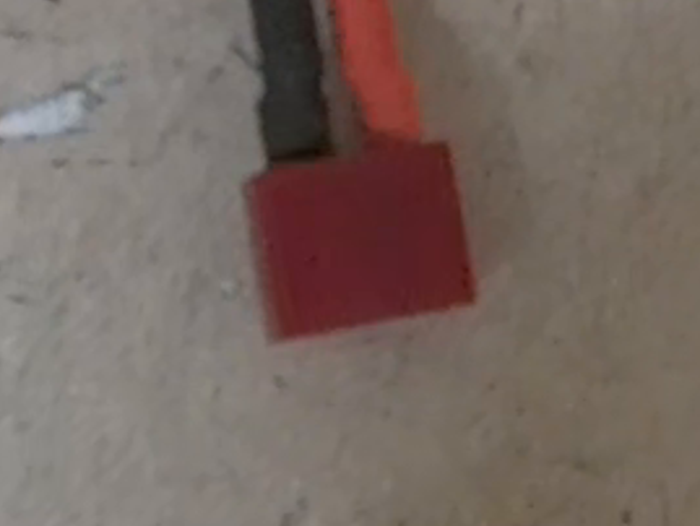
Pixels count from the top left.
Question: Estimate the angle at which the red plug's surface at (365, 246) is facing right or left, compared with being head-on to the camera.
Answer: 4 deg right

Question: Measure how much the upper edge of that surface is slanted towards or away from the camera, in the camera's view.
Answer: 5 deg towards

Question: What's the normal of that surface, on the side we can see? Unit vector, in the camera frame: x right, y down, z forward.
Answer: (0.06, 0.10, -0.99)

